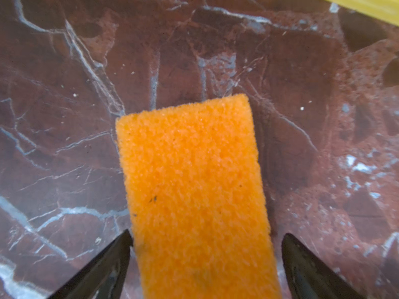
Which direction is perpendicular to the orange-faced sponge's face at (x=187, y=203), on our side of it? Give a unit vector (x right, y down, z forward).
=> x=-0.03, y=-0.02, z=-1.00
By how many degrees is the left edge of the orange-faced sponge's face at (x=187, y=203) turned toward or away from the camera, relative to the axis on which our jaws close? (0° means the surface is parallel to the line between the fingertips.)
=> 1° away
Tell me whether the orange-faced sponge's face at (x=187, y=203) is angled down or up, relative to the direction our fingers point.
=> Up
